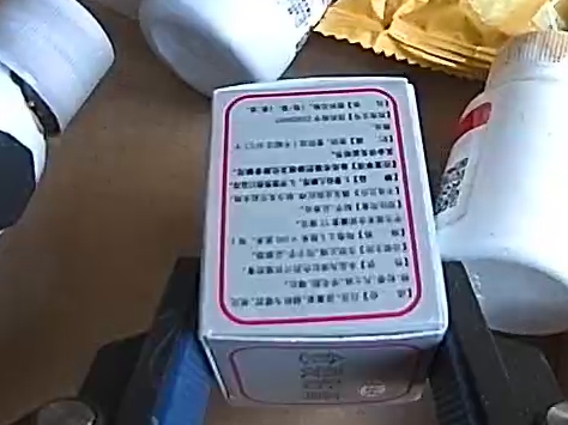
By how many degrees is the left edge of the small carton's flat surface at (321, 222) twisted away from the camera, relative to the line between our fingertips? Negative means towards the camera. 3
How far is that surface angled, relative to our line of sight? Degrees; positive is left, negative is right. 4
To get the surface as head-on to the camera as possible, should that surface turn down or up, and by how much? turn it down by 29°
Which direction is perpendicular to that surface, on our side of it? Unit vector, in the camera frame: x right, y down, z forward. x=-0.09, y=-0.50, z=-0.86
